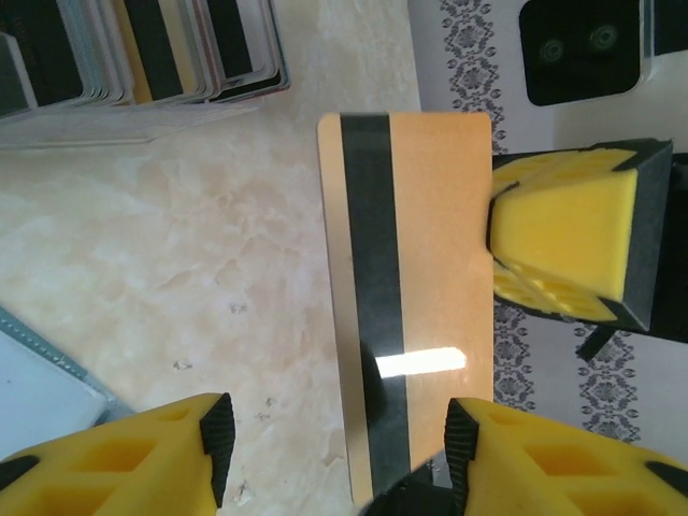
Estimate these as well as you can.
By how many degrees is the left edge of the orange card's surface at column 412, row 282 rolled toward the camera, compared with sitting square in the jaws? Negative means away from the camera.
30
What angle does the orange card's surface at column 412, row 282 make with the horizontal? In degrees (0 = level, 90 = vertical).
31 degrees.
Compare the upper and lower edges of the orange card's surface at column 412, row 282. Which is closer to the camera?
Upper.
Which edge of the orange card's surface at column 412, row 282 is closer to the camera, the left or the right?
Left.
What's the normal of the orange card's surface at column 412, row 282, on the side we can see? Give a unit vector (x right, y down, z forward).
[0.51, 0.11, -0.85]
